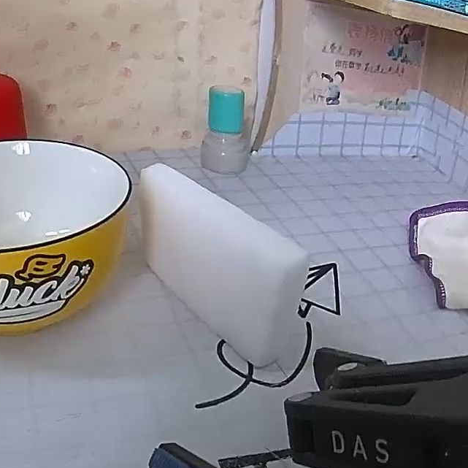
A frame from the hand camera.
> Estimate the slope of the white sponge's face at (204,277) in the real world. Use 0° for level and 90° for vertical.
89 deg
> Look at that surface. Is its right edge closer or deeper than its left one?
Closer
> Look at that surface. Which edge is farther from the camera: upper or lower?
The lower edge
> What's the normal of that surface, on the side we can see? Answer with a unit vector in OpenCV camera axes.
x=-0.72, y=0.26, z=-0.65
